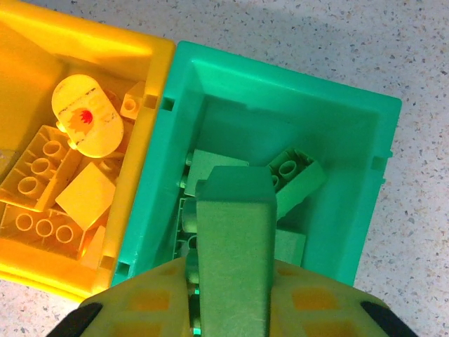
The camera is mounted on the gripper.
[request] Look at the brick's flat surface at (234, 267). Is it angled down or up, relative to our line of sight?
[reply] down
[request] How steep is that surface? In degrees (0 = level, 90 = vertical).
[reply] 15°
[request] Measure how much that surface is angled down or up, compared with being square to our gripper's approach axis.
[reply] 12° up
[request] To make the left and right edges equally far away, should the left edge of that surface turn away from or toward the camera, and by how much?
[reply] turn it 1° toward the camera
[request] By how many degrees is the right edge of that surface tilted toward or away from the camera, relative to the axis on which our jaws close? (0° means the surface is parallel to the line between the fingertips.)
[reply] 2° toward the camera
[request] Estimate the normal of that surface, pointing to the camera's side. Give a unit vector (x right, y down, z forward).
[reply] (-0.05, 0.24, -0.97)
